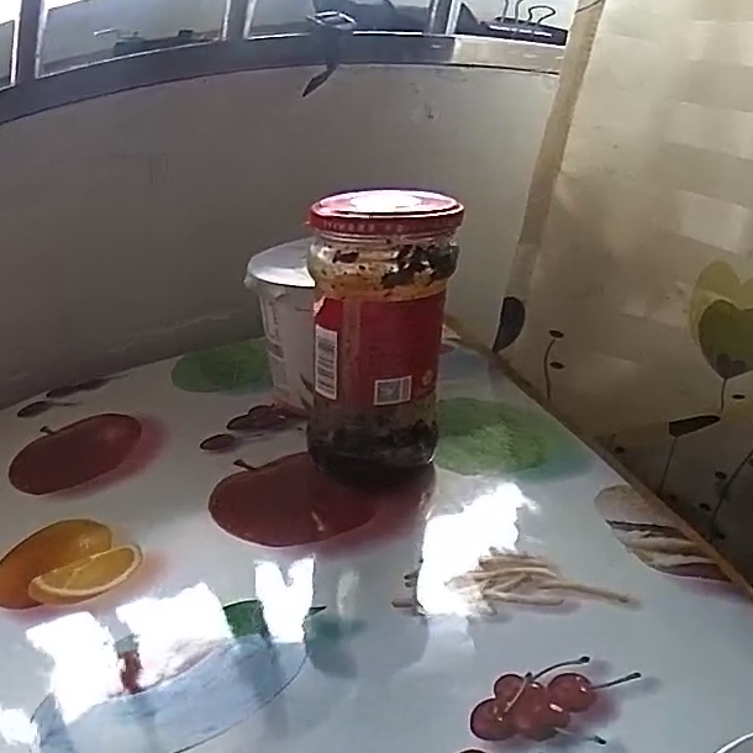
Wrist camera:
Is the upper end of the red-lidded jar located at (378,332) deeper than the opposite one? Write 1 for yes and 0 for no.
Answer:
0
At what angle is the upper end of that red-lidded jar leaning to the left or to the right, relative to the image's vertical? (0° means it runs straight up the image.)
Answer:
6° to the right
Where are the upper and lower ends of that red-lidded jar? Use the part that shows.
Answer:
(396,188) and (367,478)
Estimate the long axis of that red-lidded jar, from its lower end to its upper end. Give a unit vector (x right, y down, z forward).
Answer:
(0.04, -0.93, -0.37)
